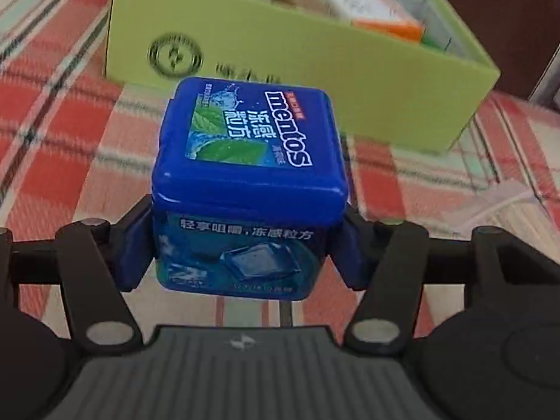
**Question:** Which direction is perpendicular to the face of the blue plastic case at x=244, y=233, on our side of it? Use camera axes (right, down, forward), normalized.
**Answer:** x=0.06, y=0.65, z=-0.76

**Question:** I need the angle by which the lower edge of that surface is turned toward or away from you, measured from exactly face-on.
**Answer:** away from me by 44°

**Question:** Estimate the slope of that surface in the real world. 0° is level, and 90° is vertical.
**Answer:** 79°

